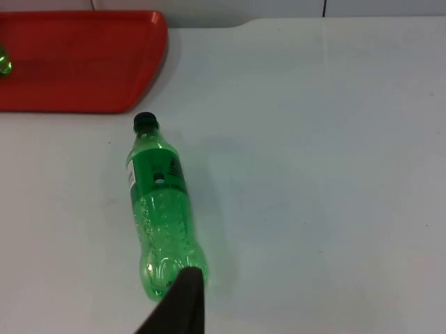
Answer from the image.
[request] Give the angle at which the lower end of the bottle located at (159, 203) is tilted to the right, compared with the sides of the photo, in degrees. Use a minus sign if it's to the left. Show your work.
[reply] Ends: lower (174, 296); upper (143, 112)
Result: 9
